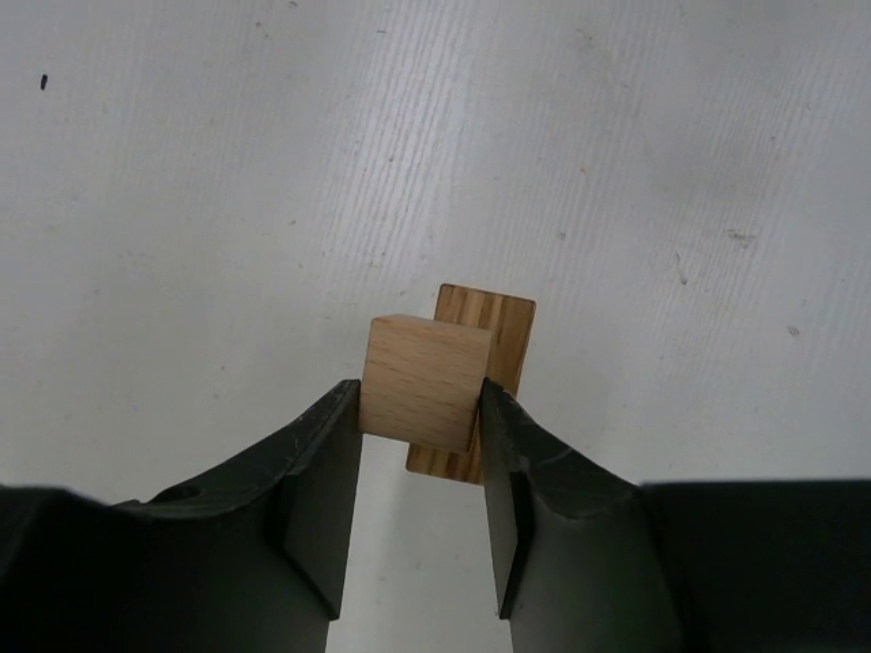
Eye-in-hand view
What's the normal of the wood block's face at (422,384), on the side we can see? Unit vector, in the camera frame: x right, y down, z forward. [-0.16, 0.11, -0.98]
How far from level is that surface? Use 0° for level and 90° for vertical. 8 degrees
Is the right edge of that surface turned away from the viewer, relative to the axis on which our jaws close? No
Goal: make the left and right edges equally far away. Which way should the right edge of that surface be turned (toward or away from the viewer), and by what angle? Turn it 11 degrees away from the viewer
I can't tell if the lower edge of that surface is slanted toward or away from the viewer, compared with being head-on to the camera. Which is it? Away
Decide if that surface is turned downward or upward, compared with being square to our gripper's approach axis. Up
